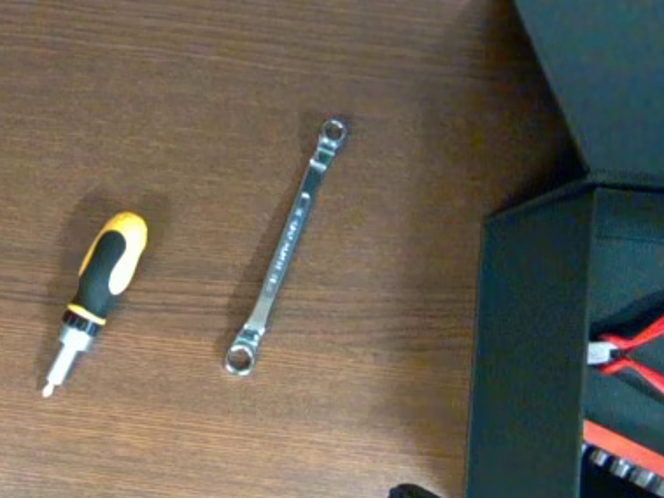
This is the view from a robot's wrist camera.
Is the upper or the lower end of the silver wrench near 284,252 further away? The upper end.
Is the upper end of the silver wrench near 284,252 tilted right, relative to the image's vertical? Yep.
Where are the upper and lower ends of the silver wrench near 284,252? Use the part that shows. 335,119 and 236,375
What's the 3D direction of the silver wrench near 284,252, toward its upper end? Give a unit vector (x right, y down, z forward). x=0.31, y=-0.90, z=0.31
